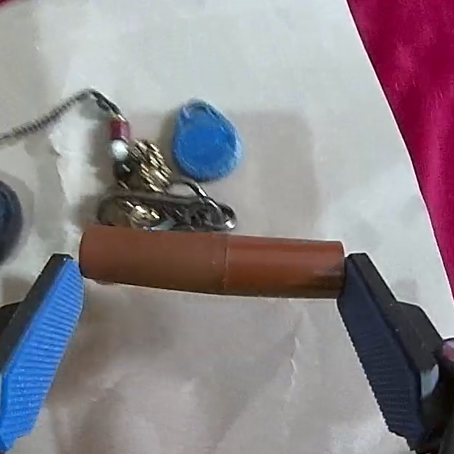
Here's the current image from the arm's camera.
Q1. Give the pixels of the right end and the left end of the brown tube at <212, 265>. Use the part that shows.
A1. <346, 274> and <79, 248>

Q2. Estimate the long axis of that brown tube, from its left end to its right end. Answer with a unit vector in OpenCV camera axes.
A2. x=0.99, y=0.09, z=-0.08

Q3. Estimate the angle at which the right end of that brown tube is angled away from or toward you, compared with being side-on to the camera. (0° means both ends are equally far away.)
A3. toward by 6°

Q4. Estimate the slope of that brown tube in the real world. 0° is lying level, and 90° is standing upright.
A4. 2°

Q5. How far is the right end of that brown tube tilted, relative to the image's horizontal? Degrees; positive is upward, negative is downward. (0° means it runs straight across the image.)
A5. -6

